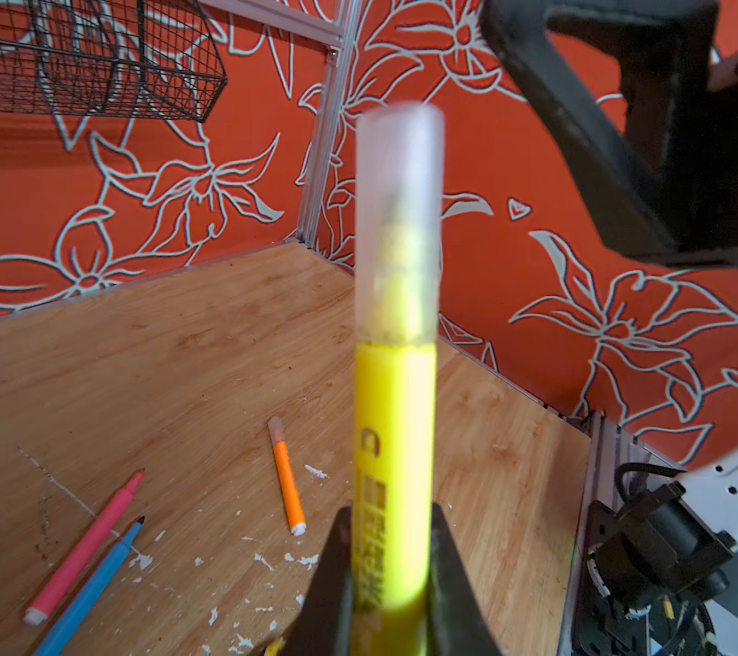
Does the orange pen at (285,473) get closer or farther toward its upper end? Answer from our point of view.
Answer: farther
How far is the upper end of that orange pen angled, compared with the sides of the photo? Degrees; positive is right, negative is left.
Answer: -12
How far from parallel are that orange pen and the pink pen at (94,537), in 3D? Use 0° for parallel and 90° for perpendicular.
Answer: 31 degrees
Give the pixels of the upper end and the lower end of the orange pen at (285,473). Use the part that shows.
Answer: (273,416) and (299,535)
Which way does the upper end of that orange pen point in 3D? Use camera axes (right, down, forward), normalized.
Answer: x=-0.37, y=-0.62, z=0.70
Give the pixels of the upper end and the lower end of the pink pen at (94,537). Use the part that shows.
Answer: (144,469) and (29,624)
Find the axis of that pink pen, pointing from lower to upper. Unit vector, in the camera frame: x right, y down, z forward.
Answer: x=0.15, y=-0.54, z=0.83
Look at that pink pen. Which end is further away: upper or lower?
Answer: upper
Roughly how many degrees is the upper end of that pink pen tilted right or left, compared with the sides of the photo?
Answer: 36 degrees right
